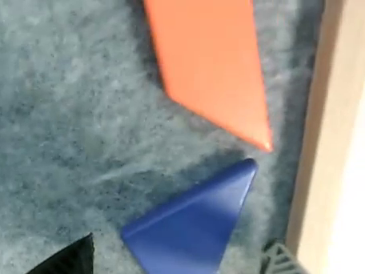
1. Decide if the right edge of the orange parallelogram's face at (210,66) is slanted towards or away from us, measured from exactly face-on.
Away from us
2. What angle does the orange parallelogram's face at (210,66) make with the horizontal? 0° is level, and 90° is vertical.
0°
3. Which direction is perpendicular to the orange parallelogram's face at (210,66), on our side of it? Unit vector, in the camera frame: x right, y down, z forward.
x=0.15, y=0.23, z=-0.96
